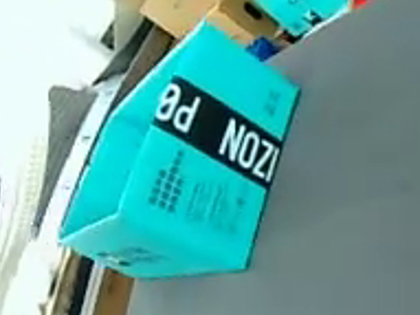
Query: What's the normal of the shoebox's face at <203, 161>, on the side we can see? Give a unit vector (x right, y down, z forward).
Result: [0.48, -0.21, -0.86]
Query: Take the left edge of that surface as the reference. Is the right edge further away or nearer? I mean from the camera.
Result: further away
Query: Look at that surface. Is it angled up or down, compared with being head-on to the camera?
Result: up
